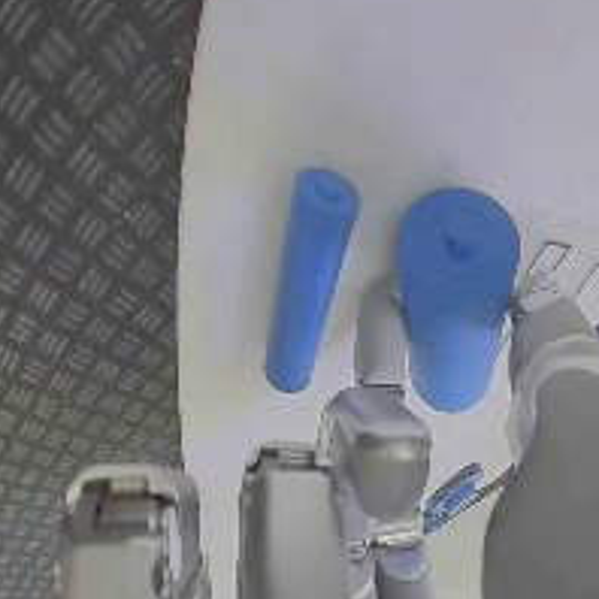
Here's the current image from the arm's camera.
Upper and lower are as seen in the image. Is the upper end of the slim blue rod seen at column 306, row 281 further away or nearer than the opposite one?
Nearer
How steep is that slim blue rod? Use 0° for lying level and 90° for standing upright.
3°
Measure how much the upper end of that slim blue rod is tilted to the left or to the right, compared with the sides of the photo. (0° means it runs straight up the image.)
12° to the right
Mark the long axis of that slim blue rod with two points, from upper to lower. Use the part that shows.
column 331, row 171 and column 285, row 392
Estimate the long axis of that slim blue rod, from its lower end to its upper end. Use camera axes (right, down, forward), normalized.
(0.18, -0.78, -0.60)
